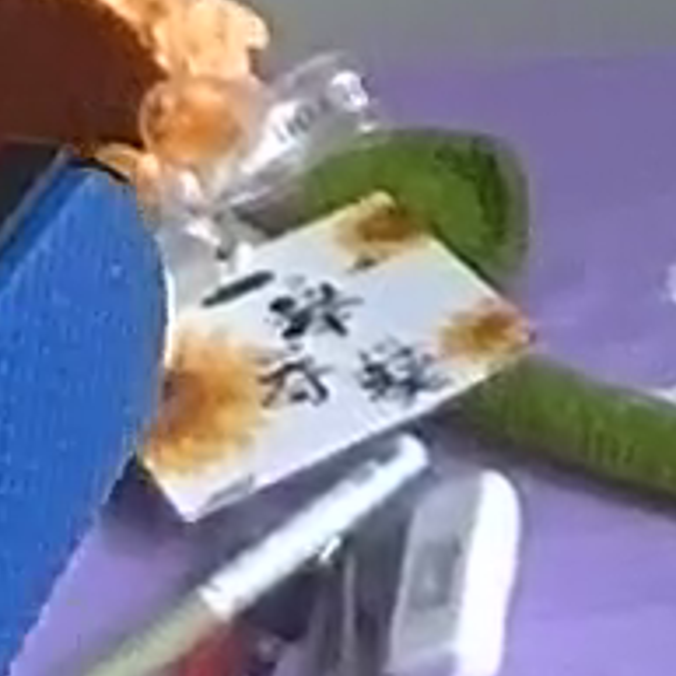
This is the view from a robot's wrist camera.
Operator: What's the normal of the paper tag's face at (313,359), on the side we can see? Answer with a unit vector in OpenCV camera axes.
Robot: (-0.18, -0.76, -0.63)
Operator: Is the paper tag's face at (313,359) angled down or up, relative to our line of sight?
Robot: up
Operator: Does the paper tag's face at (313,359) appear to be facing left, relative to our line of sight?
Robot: yes
